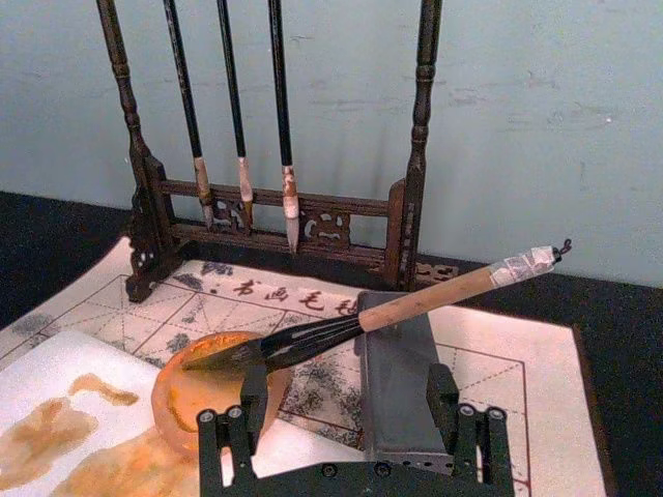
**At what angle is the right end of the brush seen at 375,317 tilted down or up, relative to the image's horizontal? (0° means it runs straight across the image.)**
up by 18°

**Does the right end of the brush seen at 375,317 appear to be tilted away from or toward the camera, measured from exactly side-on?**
toward

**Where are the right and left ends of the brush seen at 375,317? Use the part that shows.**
574,250 and 185,379

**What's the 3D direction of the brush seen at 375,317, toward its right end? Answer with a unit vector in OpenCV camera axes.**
[0.87, -0.36, -0.34]

